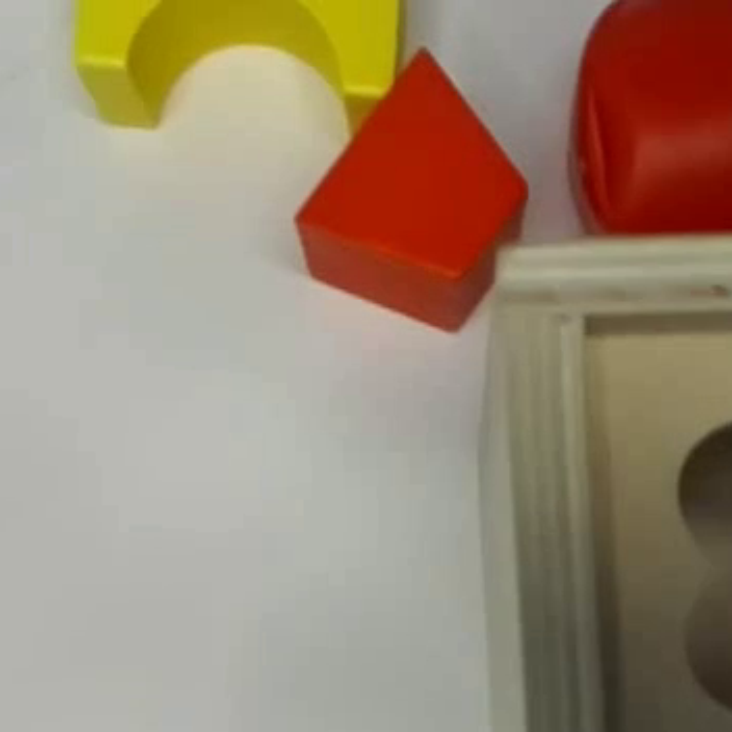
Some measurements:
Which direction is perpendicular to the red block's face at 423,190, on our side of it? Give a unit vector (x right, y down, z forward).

(-0.05, -0.21, -0.98)

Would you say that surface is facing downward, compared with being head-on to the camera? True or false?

False

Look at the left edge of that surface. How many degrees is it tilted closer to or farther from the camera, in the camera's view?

1 degree farther

